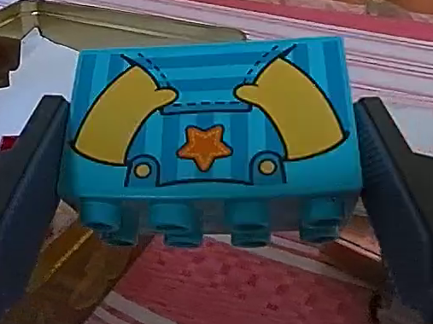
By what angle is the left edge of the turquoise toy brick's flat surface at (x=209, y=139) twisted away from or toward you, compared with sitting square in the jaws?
7° away
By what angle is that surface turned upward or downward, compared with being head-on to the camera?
24° up
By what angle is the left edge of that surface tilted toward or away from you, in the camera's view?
7° away
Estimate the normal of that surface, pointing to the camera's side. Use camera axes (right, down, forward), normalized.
x=-0.10, y=-0.37, z=-0.93
